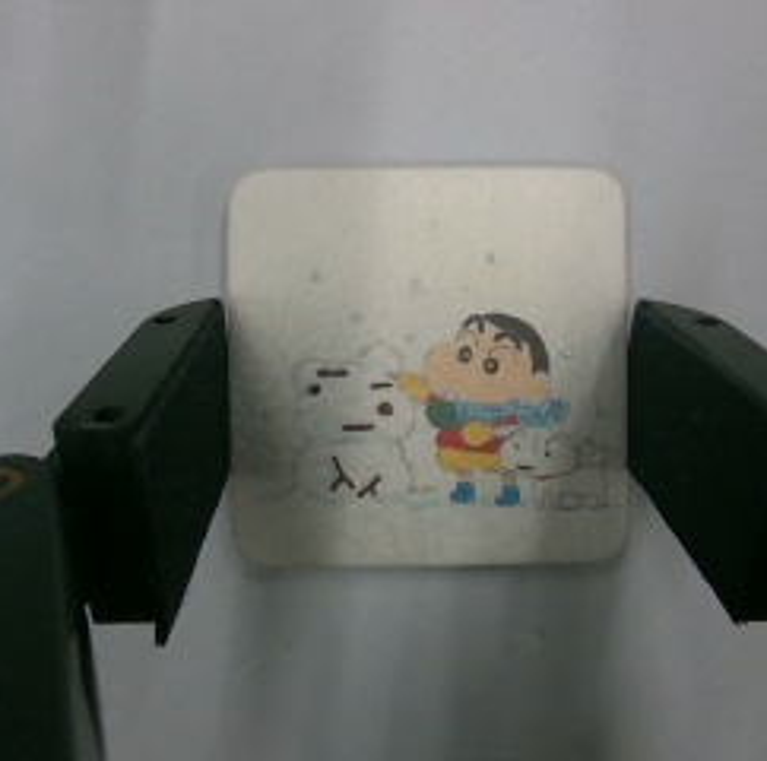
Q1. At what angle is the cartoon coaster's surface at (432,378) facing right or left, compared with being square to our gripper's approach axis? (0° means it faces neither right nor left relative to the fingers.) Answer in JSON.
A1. {"direction": "none", "degrees": 0}

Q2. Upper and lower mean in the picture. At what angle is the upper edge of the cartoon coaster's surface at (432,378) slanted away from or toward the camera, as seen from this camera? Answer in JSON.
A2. {"direction": "toward", "degrees": 1}

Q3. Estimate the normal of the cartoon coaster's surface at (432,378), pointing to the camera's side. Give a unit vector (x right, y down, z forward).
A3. (0.01, 0.02, -1.00)

